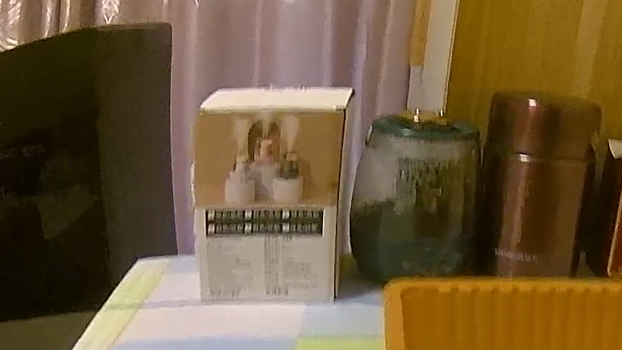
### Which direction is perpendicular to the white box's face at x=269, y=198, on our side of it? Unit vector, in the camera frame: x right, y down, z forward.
[-0.13, 0.22, -0.97]

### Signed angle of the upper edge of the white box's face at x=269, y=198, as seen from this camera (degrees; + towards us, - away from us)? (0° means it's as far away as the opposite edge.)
15

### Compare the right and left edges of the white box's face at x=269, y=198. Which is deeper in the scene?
the left edge

